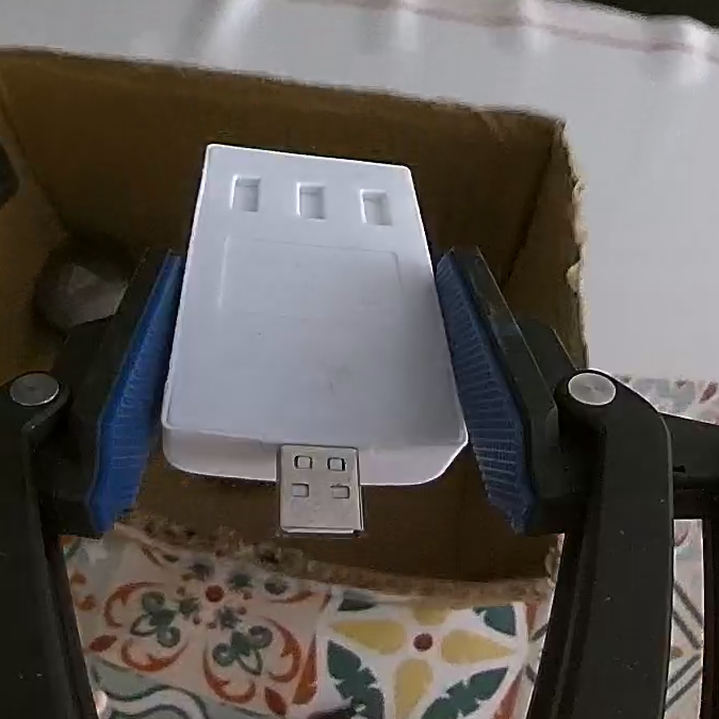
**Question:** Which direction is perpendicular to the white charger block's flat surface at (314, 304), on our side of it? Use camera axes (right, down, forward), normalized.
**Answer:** (0.19, -0.56, -0.81)

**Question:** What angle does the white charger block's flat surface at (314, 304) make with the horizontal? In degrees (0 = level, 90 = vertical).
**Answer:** 17°.

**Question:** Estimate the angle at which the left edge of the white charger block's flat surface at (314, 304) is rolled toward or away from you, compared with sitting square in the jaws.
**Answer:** 8° toward.

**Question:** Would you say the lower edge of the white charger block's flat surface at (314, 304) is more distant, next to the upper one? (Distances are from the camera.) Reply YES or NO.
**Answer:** NO

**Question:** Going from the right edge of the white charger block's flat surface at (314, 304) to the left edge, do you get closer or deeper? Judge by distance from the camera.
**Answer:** Closer.

